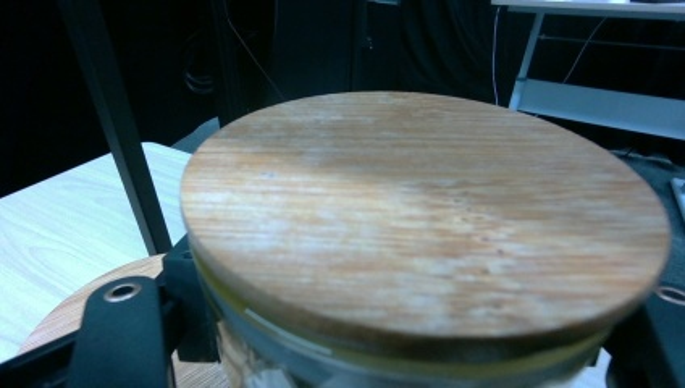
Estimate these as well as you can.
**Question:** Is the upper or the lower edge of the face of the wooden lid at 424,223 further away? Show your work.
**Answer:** Normal (right, down, forward): [0.03, -0.81, -0.59]
Result: upper

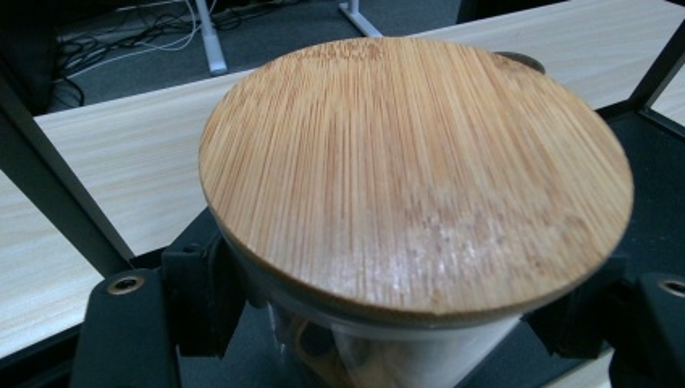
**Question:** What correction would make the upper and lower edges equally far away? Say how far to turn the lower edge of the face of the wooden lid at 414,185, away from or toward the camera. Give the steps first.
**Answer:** Normal (right, down, forward): [-0.03, -0.64, -0.76]
Result: turn it away from the camera by 42°

